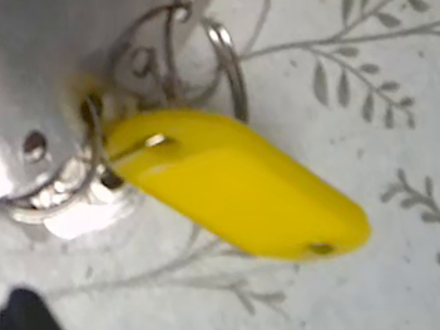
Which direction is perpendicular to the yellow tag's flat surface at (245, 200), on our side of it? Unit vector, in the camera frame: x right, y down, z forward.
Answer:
x=0.14, y=0.80, z=-0.58
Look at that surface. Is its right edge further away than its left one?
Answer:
yes
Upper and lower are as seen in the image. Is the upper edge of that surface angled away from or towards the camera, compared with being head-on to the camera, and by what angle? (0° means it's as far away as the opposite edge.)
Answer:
56 degrees towards
